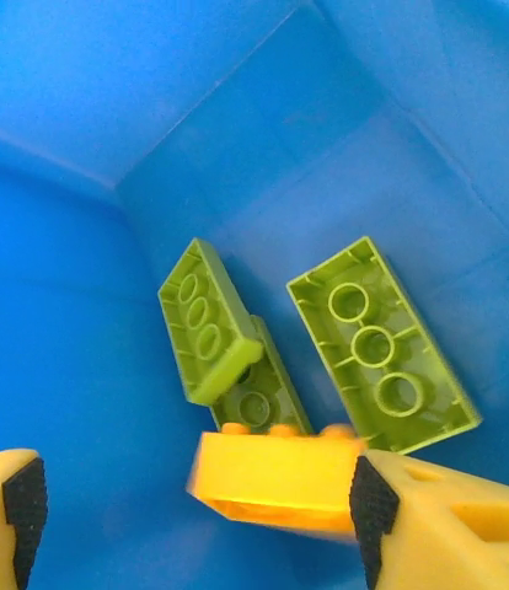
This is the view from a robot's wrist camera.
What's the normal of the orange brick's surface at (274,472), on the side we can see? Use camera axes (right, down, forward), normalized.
(-0.35, -0.52, -0.78)
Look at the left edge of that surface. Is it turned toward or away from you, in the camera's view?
away
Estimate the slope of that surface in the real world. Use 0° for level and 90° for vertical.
23°
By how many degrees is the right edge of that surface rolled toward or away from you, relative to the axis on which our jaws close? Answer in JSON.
{"direction": "toward", "degrees": 26}
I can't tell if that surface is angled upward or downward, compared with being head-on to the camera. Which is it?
up
